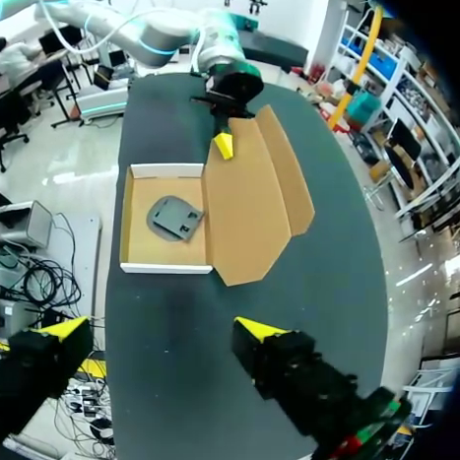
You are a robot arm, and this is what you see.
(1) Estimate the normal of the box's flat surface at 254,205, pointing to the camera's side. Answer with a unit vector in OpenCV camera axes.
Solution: [-0.82, -0.12, -0.56]
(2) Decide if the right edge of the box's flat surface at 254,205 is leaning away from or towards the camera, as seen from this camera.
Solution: towards
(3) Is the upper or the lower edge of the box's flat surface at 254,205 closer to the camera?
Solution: lower
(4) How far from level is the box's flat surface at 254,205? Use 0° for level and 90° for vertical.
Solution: 71°
